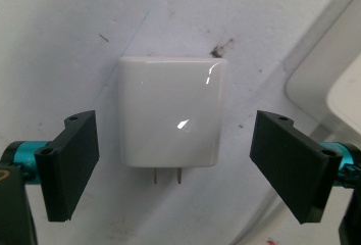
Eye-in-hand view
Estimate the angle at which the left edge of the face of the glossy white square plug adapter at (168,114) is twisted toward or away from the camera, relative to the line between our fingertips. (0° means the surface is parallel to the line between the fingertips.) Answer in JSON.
{"direction": "toward", "degrees": 1}
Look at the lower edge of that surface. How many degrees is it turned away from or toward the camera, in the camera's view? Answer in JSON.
{"direction": "away", "degrees": 14}
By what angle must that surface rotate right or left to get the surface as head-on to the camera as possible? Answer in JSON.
{"turn": "left", "degrees": 5}
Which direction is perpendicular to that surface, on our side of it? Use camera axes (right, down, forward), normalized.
[0.13, 0.27, -0.95]
